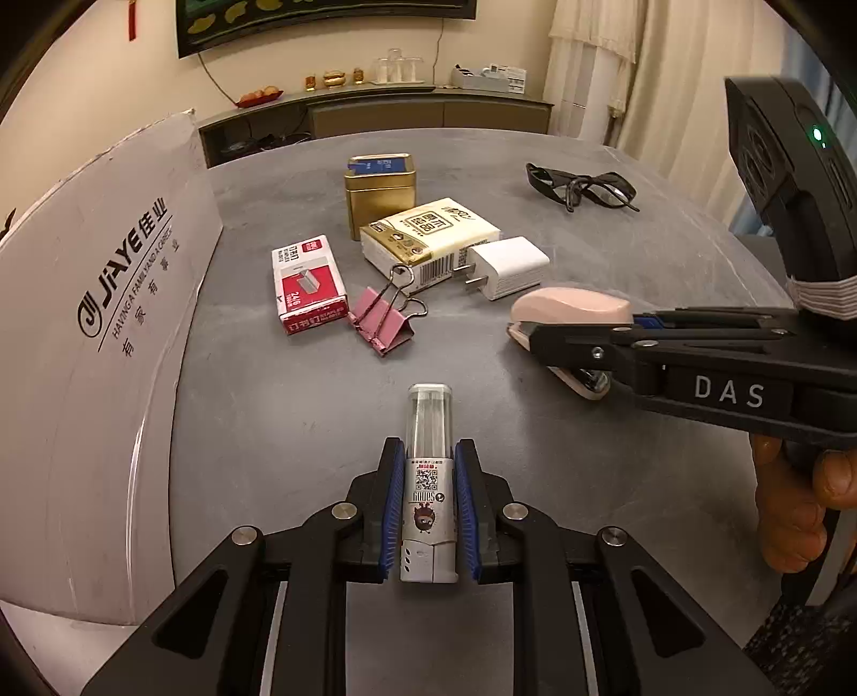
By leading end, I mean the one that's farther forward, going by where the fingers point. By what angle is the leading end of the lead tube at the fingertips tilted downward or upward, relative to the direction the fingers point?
Upward by 37 degrees
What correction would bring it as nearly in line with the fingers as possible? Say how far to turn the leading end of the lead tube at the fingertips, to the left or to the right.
0 degrees
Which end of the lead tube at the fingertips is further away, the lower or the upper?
The upper end
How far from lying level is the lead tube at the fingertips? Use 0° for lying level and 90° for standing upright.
2 degrees
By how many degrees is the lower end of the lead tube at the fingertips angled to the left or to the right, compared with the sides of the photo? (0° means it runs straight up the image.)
0 degrees
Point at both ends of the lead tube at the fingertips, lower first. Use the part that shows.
[428, 583] and [427, 384]
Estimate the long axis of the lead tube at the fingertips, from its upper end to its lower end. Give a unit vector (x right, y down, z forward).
[0.00, 0.76, -0.65]
